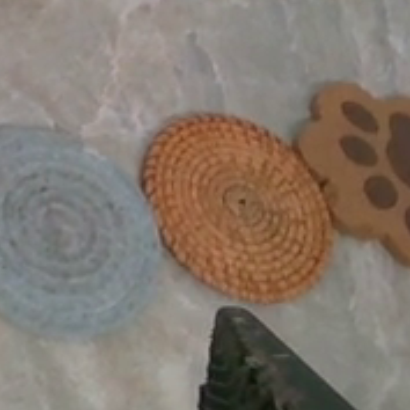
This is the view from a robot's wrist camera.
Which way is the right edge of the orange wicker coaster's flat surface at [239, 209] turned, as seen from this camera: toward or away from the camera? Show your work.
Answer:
Normal (right, down, forward): x=0.46, y=-0.45, z=-0.77
Result: Away
